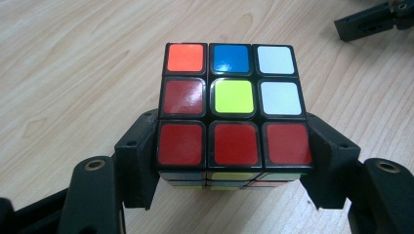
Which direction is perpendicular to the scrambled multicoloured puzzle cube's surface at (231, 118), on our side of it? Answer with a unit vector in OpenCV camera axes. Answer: (0.01, -0.37, -0.93)
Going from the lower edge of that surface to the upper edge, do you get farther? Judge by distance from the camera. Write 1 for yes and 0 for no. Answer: 1
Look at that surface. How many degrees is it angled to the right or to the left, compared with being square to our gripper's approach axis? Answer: 0 degrees
